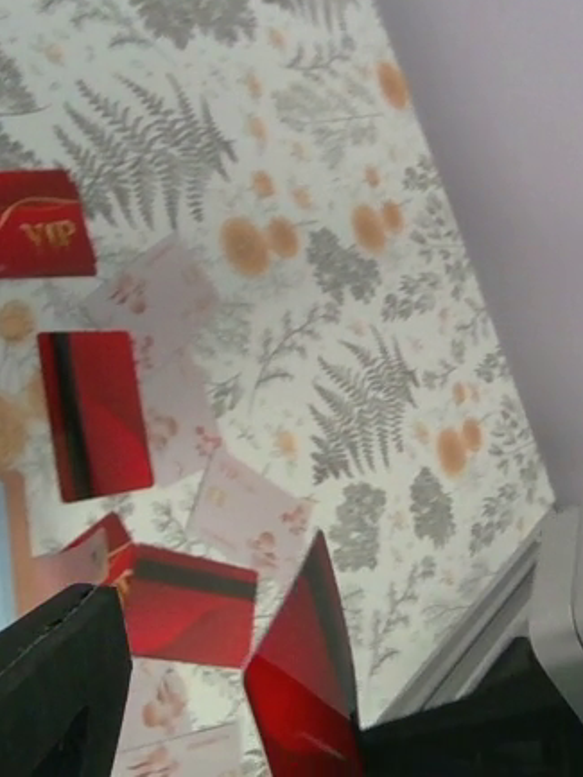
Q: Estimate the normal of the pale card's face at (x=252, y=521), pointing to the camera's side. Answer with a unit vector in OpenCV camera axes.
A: [0.71, -0.20, -0.67]
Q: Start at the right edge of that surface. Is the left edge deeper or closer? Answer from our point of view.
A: Closer
